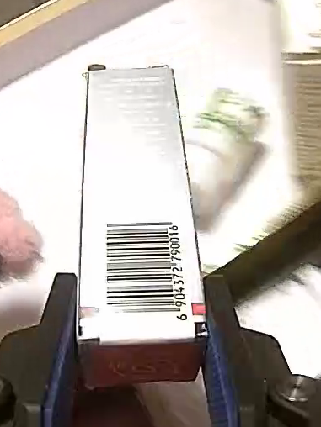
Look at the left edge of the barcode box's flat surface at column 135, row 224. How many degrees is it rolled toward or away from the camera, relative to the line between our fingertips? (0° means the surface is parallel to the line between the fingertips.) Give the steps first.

Normal (right, down, forward): (-0.01, -0.60, -0.80)
Line between the fingertips: (1.00, 0.00, 0.04)
Result: Away from the camera by 3 degrees.

